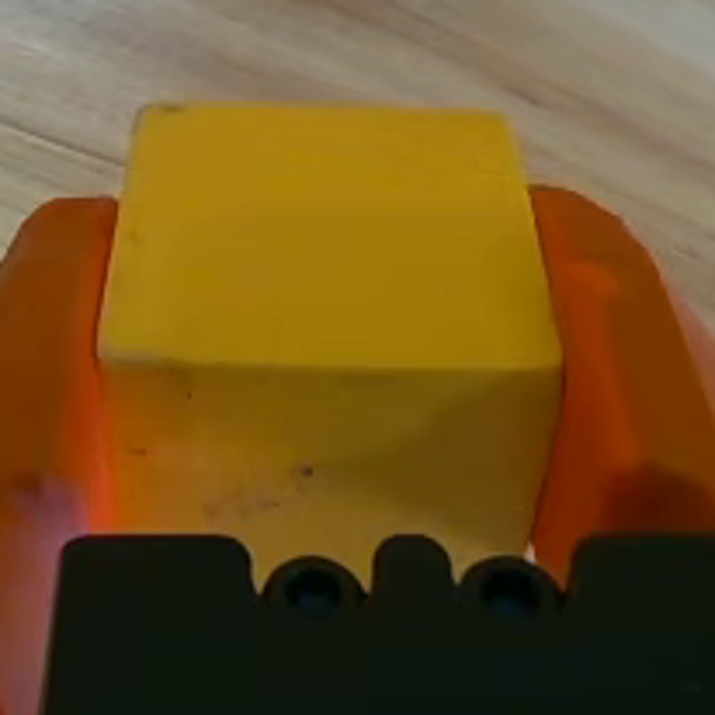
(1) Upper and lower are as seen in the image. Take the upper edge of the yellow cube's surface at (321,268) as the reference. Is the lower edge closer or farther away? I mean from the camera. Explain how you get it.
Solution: Normal (right, down, forward): [0.02, -0.63, -0.78]
Result: closer
